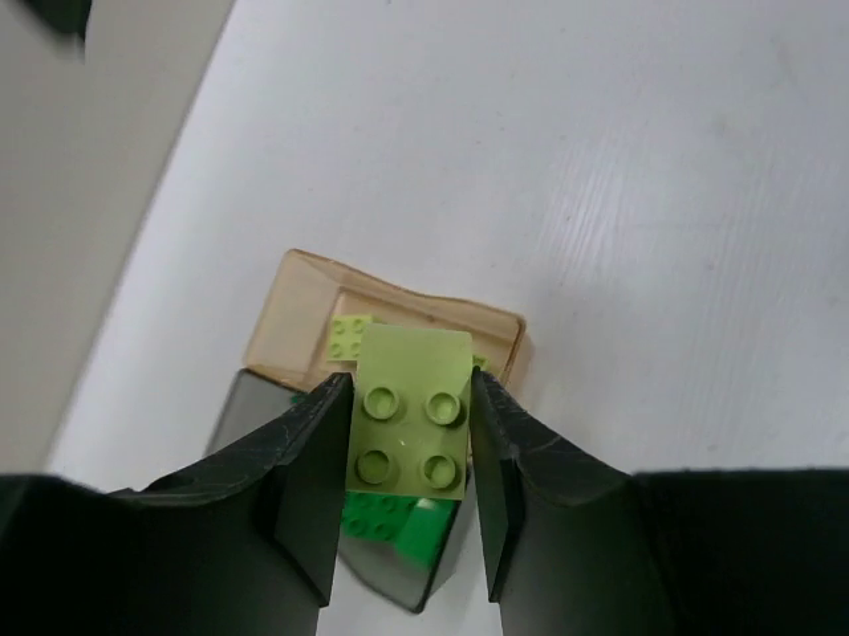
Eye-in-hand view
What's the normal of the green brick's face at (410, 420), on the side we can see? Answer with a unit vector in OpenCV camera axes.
x=0.03, y=-0.28, z=-0.96
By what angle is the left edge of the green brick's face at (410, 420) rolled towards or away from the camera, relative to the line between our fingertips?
Towards by 2°
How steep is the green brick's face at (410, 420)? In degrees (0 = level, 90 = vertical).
21°
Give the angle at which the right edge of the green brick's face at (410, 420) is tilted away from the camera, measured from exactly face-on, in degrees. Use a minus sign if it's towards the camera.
0
